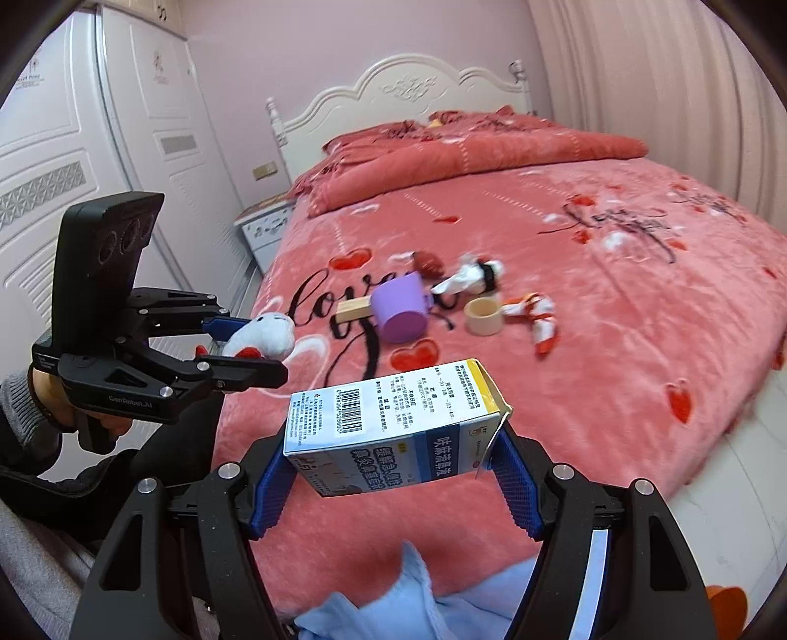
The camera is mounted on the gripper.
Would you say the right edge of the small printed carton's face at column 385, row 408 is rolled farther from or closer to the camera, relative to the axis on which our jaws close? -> Closer
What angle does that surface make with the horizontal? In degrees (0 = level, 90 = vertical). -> 5°
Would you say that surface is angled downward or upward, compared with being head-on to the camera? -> Up
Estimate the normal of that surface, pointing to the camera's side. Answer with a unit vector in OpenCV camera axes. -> [-0.14, -0.76, -0.64]
